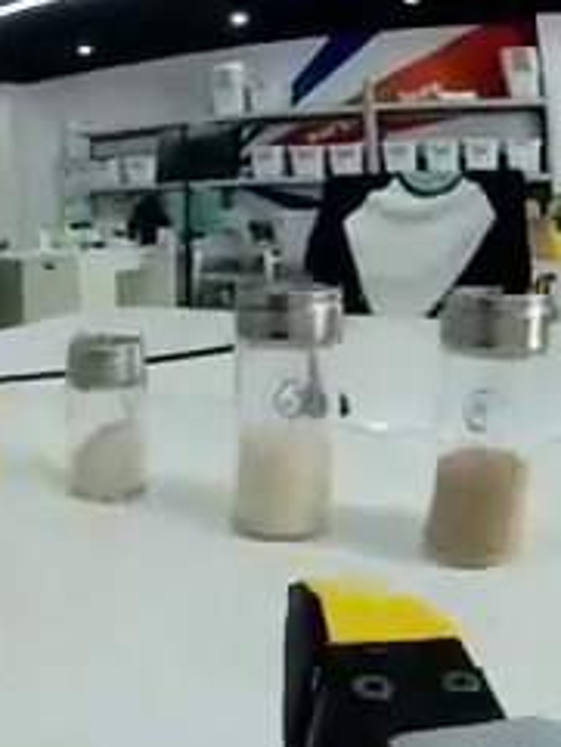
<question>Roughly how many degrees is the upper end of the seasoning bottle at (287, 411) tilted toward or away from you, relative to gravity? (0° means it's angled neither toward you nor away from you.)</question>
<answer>0°</answer>
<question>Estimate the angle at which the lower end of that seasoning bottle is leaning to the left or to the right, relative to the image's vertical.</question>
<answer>1° to the left</answer>
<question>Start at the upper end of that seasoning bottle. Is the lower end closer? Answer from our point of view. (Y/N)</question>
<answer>N</answer>
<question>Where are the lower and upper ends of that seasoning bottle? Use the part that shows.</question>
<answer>(282, 538) and (285, 284)</answer>
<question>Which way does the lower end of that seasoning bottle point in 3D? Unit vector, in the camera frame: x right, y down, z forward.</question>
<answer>(0.01, 0.98, 0.22)</answer>
